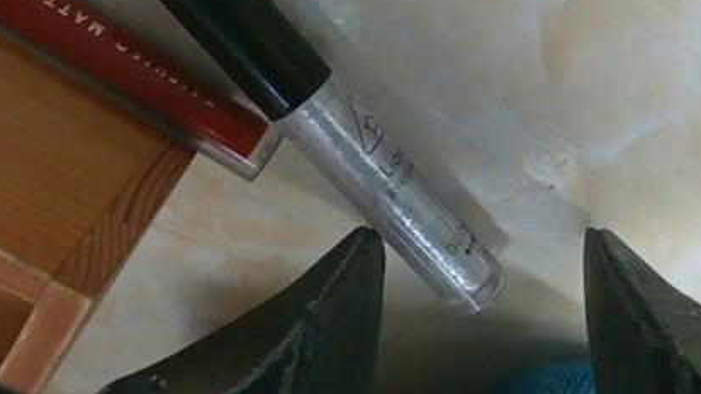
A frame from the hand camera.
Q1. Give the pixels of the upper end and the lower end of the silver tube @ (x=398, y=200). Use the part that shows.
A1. (x=303, y=99) and (x=492, y=300)

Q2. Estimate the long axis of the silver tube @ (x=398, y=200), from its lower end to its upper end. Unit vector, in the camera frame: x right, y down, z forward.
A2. x=-0.64, y=-0.66, z=-0.38

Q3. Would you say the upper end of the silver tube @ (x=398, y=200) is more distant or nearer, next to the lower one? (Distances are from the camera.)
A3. nearer

